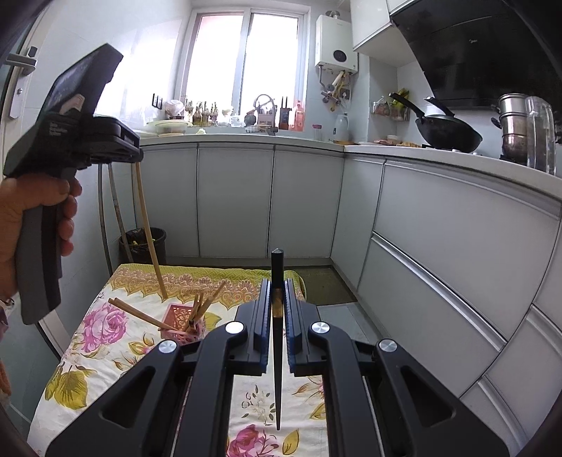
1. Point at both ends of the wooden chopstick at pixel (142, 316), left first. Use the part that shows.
(109, 298) and (177, 331)
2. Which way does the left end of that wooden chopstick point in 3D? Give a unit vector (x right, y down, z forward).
(-0.33, -0.60, -0.73)
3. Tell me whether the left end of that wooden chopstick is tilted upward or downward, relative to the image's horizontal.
up
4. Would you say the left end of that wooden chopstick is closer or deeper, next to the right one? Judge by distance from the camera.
closer
